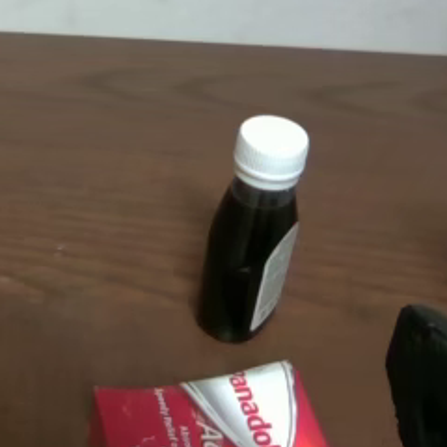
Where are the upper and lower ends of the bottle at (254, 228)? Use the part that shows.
(276, 117) and (231, 343)
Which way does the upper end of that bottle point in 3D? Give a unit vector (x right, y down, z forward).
x=0.15, y=-0.83, z=-0.53
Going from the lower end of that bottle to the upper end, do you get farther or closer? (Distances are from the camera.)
closer
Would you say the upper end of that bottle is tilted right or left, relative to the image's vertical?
right
